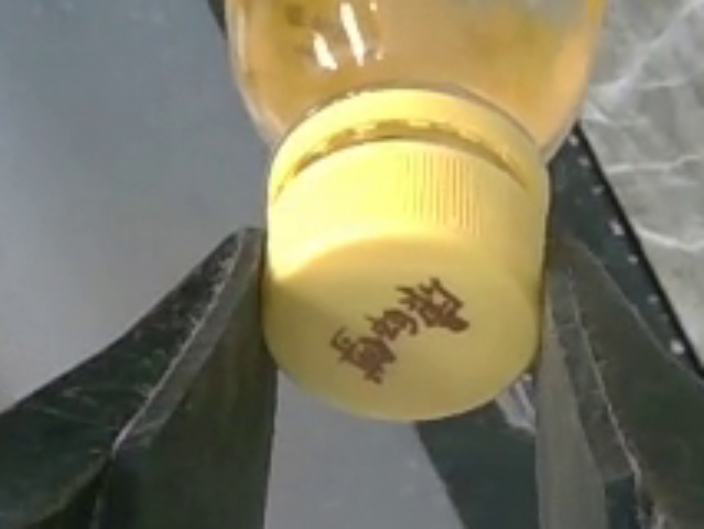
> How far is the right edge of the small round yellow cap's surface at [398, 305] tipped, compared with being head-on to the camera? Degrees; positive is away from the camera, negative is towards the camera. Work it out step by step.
Normal (right, down, forward): (-0.09, 0.62, -0.78)
Result: -4
